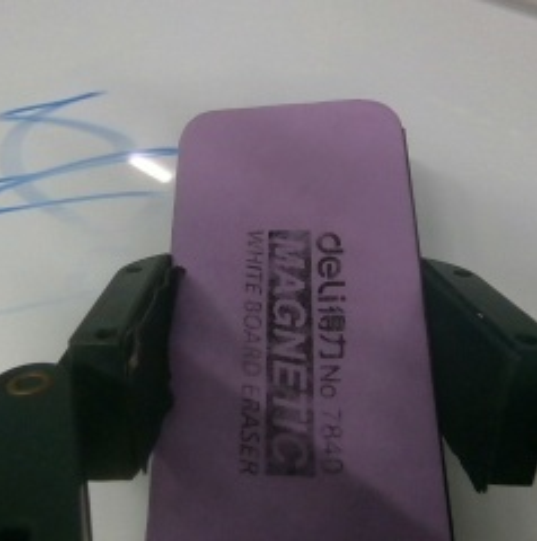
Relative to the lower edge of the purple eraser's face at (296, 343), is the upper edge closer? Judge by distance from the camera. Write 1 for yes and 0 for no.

0

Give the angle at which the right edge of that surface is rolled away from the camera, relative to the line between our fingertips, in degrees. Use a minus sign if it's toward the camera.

-7

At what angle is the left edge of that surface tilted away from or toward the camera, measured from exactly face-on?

1° away

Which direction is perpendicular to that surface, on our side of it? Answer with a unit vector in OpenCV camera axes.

(-0.07, -0.29, -0.95)

